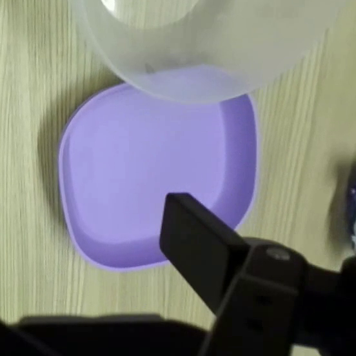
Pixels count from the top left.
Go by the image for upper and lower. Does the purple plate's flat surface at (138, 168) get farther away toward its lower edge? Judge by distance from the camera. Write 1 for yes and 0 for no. 1
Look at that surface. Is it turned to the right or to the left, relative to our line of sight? Right.
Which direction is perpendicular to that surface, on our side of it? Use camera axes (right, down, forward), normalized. [0.52, 0.33, -0.79]
